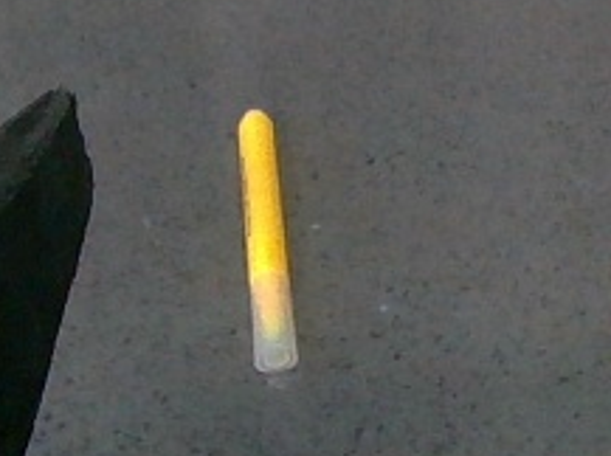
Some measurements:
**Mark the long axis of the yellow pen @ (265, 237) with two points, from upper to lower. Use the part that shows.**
(254, 110) and (277, 372)

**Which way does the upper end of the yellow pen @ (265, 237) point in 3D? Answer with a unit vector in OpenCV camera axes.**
x=-0.11, y=-0.75, z=0.65

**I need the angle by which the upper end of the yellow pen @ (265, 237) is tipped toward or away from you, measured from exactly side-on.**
41° away.

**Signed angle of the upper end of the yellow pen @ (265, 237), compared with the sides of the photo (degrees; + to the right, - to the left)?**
-5

